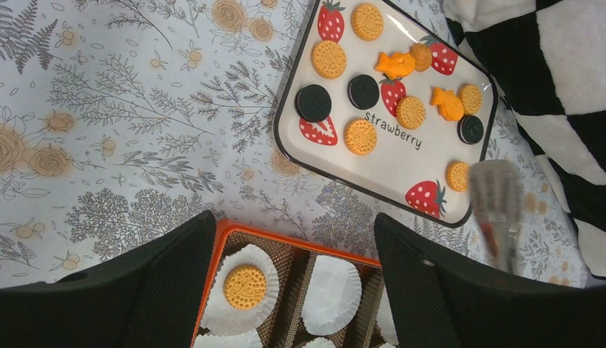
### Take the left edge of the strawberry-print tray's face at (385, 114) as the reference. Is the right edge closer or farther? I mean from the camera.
Farther

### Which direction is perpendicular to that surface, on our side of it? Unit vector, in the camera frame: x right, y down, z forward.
[0.41, -0.01, -0.91]

